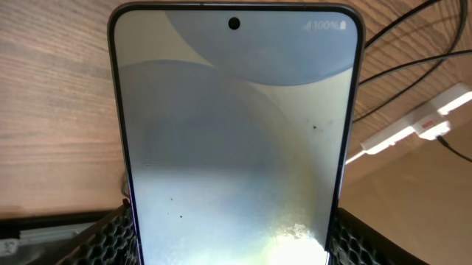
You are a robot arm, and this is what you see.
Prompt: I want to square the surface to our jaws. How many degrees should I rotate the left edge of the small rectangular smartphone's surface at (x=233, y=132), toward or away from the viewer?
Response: turn it toward the viewer by 1 deg

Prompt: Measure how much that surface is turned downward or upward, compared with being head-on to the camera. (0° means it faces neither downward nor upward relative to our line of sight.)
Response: downward by 19 deg

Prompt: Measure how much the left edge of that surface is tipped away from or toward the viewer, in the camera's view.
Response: away from the viewer by 2 deg

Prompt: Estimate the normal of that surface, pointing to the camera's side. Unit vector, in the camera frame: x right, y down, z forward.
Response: (-0.02, 0.32, -0.95)

